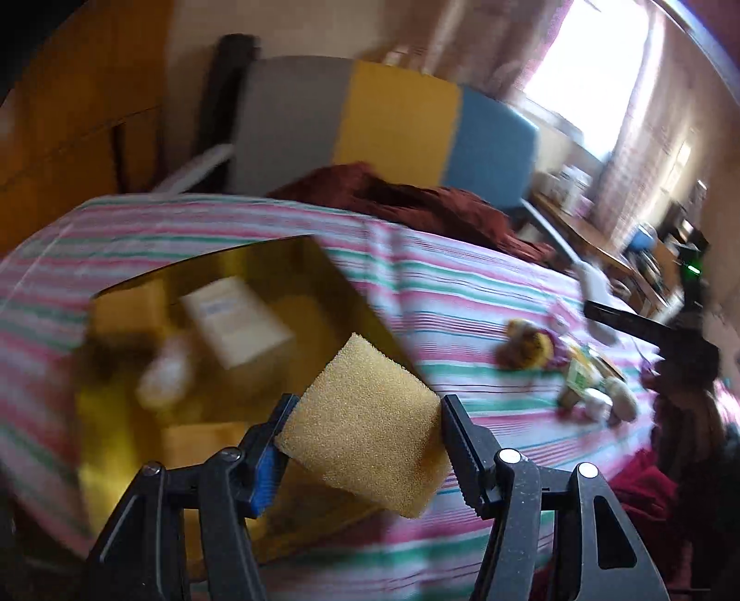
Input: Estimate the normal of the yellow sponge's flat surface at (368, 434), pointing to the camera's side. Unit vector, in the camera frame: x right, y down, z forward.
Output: x=0.28, y=-0.54, z=-0.79
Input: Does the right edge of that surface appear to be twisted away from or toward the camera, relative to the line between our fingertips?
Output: Away
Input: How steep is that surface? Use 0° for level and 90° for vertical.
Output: 13°
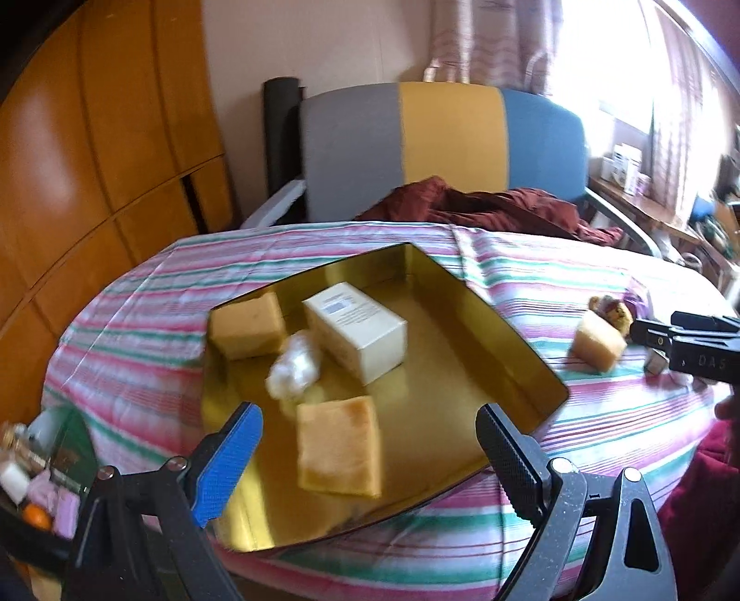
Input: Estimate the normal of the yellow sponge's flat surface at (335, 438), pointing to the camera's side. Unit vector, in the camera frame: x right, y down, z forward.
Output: x=-0.01, y=-0.76, z=-0.65
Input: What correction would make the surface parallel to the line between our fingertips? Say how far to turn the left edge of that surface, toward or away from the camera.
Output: Turn it 1° toward the camera
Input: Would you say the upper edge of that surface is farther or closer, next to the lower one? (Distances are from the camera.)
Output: Farther
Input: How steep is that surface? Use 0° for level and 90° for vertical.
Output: 5°
